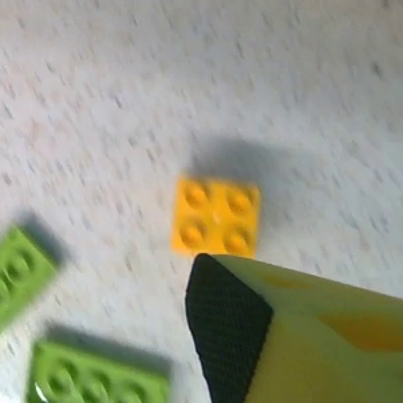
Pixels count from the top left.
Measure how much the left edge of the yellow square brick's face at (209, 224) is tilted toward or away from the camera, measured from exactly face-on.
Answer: Away by 2 degrees
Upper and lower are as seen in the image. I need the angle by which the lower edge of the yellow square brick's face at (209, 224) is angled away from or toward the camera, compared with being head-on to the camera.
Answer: 0 degrees
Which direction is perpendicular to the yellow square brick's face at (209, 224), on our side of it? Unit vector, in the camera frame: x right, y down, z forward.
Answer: x=-0.04, y=-0.03, z=-1.00
